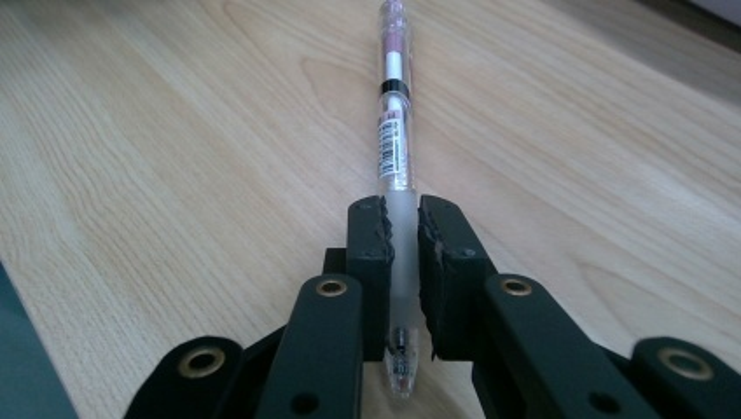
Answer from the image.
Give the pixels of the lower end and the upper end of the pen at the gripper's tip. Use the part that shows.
(409, 397) and (391, 0)

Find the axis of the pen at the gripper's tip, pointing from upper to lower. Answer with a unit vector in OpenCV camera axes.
x=0.01, y=0.91, z=-0.41

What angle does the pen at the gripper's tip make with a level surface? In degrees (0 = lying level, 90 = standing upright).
3 degrees.

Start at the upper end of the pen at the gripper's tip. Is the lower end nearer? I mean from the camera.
Yes.

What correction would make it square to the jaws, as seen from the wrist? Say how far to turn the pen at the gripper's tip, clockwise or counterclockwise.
Turn it clockwise by 1 degree.

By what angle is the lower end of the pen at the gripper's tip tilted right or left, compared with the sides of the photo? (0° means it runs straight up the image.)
Right by 3 degrees.

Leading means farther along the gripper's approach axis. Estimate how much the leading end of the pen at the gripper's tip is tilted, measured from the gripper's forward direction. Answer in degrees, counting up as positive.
49

